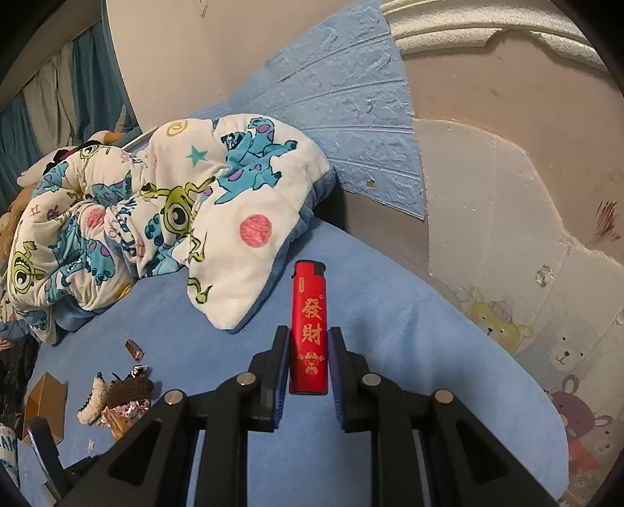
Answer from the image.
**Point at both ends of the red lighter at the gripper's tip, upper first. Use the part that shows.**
(309, 260) and (309, 394)

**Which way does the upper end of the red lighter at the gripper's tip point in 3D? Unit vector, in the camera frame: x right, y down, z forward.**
x=-0.01, y=-0.73, z=0.68

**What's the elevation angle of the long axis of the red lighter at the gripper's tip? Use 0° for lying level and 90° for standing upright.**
10 deg.

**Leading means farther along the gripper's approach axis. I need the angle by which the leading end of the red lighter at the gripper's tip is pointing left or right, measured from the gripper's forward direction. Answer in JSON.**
{"direction": "none", "degrees": 0}

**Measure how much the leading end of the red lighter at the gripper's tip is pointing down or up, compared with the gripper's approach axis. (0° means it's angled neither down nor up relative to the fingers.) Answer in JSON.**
{"direction": "up", "degrees": 36}

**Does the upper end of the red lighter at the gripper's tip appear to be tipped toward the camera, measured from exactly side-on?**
No.

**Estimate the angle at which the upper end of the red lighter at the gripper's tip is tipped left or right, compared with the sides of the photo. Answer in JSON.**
{"direction": "none", "degrees": 0}

